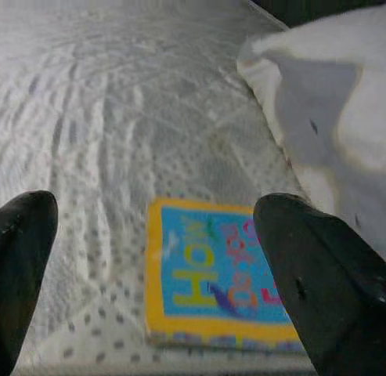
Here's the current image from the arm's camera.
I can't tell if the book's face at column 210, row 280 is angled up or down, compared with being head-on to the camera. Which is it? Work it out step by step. Normal (right, down, forward): x=0.17, y=-0.75, z=-0.64
Result: Up.
